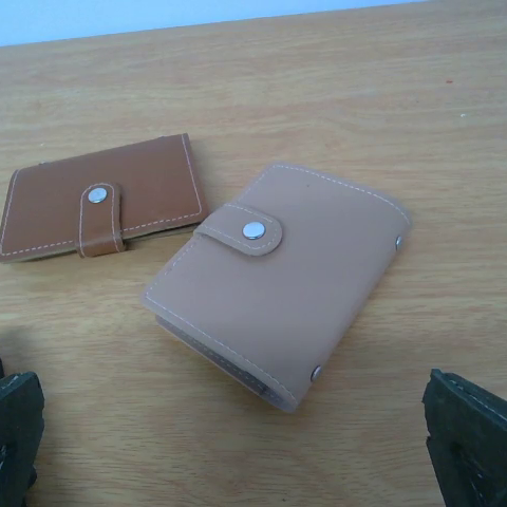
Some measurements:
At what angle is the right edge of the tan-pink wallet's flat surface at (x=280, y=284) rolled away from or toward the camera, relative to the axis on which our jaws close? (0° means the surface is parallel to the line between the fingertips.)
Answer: toward by 6 degrees
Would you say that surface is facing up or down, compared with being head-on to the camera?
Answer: up
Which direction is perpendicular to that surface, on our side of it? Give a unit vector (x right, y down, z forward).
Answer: x=-0.07, y=-0.63, z=-0.77
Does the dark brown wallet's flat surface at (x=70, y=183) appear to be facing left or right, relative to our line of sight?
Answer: left
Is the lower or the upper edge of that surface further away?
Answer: upper
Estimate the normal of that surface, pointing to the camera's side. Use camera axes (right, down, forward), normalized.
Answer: x=-0.07, y=-0.63, z=-0.78
